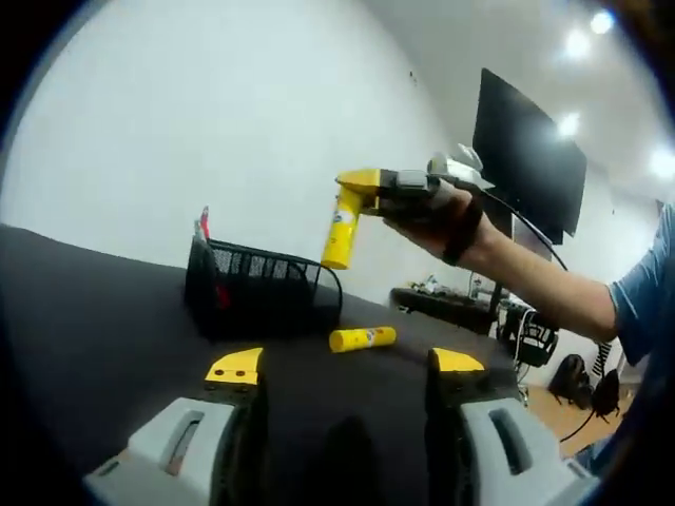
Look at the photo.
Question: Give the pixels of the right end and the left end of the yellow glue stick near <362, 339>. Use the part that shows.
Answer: <395, 334> and <329, 341>

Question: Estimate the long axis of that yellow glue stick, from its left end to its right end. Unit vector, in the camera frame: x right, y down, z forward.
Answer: x=0.79, y=0.18, z=0.59

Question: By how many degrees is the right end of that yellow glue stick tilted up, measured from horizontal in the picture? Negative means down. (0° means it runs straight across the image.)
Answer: 6

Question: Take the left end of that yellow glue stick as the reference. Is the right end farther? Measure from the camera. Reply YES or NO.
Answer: YES

